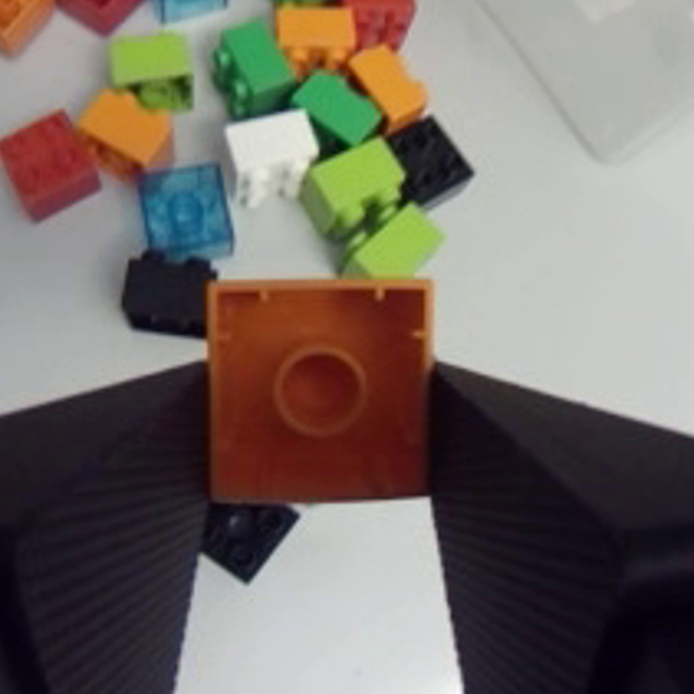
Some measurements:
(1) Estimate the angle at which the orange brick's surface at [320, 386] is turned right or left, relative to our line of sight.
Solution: 0°
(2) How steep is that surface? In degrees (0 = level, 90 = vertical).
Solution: 19°
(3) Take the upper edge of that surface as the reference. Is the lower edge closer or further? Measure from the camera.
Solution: further
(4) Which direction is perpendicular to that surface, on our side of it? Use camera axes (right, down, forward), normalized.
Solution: [0.03, 0.10, -0.99]
